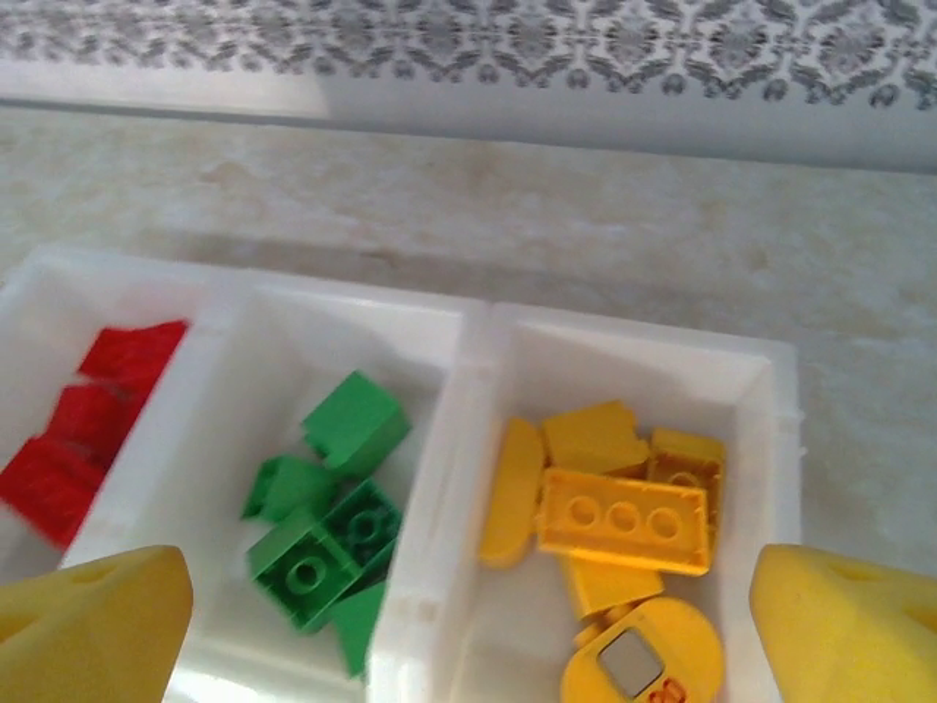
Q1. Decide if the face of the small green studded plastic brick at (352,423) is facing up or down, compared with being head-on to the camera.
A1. Up.

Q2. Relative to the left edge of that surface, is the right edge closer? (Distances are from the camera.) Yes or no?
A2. Yes.

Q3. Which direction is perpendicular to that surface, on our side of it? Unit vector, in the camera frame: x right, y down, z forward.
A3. x=-0.08, y=-0.49, z=-0.87

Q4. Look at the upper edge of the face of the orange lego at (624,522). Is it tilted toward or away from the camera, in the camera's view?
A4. Away.

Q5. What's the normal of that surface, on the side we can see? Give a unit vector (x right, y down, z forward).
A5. x=0.01, y=-0.52, z=-0.85

